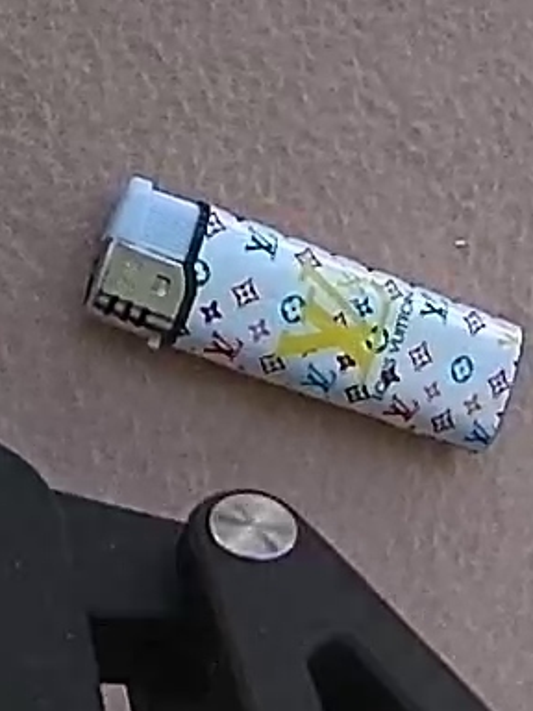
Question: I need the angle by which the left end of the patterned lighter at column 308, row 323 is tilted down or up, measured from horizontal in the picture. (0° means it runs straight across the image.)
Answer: up by 22°

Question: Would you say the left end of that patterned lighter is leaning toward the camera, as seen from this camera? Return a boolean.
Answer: true

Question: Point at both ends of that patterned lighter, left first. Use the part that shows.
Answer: column 100, row 238 and column 512, row 403

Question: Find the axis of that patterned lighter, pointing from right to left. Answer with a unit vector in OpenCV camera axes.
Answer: [-0.88, -0.37, -0.32]

